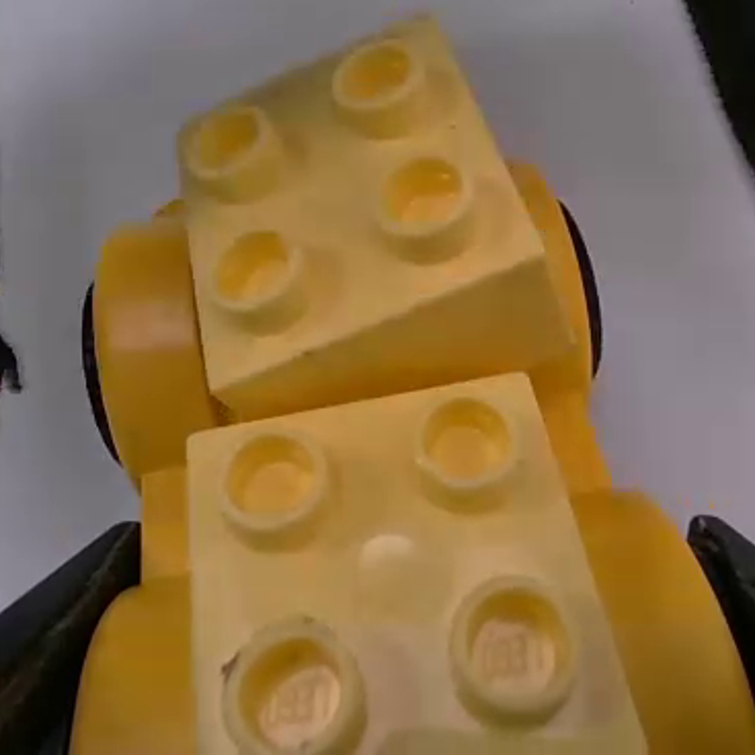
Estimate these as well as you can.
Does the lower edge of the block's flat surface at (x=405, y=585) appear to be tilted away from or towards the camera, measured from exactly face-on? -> Towards
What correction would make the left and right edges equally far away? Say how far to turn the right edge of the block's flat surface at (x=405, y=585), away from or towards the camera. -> Turn it away from the camera by 3 degrees
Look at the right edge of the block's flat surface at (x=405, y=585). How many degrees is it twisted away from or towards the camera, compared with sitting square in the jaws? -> Towards by 1 degree
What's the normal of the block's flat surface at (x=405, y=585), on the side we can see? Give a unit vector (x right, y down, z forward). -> x=-0.07, y=-0.48, z=-0.87
